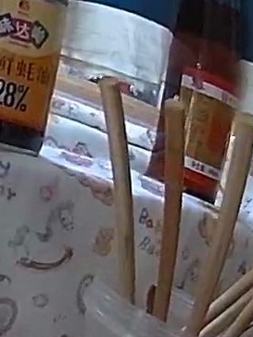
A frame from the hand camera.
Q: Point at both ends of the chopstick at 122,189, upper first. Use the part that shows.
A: 108,77 and 125,302
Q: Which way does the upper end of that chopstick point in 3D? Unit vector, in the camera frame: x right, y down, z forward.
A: (-0.03, -0.83, -0.56)
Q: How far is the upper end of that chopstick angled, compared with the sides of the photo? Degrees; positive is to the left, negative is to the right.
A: 4
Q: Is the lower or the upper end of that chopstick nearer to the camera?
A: upper
